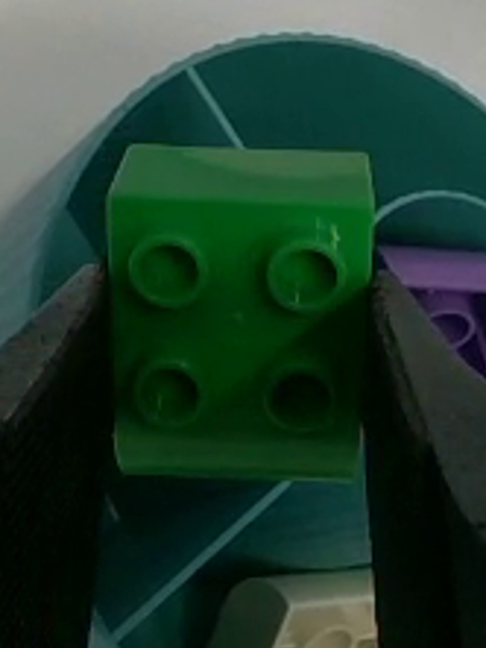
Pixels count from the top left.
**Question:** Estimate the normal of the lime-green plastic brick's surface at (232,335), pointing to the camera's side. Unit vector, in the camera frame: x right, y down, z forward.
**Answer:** x=-0.01, y=0.33, z=-0.94

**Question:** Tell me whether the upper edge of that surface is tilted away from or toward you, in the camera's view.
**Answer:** toward me

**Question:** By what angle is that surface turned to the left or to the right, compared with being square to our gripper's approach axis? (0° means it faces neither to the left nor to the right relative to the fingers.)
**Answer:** 2° to the right

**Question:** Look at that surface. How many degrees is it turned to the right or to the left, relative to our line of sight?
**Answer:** 1° to the left

